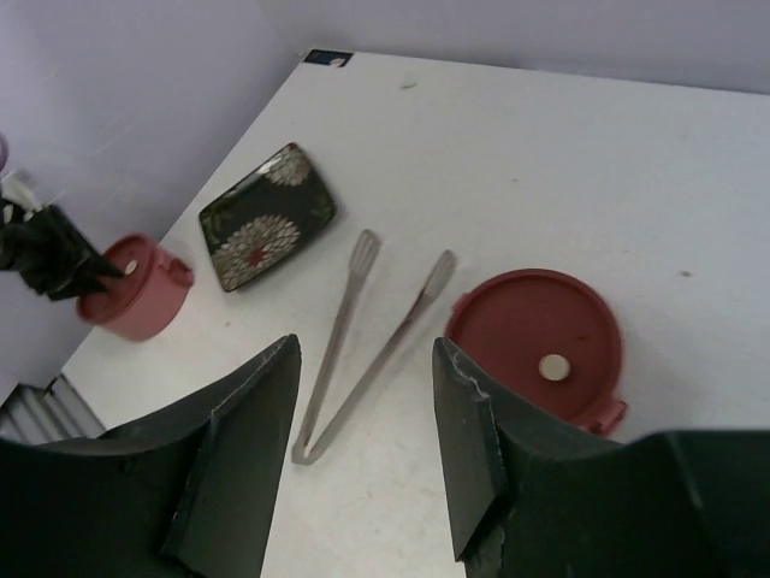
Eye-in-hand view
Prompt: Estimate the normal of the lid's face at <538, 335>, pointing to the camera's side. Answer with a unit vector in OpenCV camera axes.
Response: [-0.44, -0.43, -0.79]

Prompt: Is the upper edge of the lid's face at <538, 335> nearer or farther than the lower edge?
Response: farther

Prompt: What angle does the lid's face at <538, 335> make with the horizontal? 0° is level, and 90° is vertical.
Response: 3°

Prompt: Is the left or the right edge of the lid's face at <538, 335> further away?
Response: left

